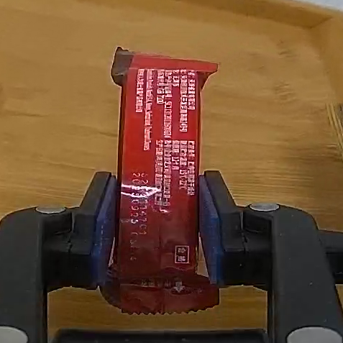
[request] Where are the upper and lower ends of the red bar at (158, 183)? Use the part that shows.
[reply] (161, 50) and (155, 315)
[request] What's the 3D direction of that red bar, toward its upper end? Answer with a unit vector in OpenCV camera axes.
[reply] [0.01, -0.93, 0.38]
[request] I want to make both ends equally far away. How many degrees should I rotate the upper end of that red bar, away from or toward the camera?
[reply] turn it toward the camera by 22°
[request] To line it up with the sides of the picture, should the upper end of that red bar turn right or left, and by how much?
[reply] turn it left by 1°
